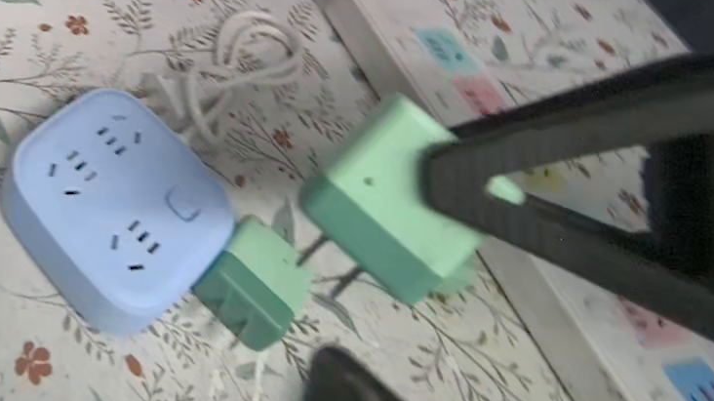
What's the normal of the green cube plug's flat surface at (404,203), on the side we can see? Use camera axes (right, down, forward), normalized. [0.09, 0.17, -0.98]
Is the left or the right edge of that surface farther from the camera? right
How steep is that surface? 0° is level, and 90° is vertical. 53 deg
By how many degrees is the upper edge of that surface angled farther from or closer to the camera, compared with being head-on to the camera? closer by 10 deg
